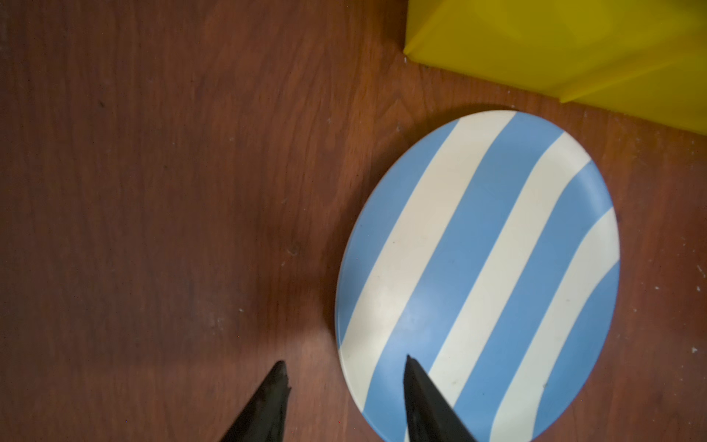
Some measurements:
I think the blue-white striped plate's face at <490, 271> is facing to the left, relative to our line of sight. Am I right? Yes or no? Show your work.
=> Normal (right, down, forward): (0.26, 0.09, -0.96)
Result: No.
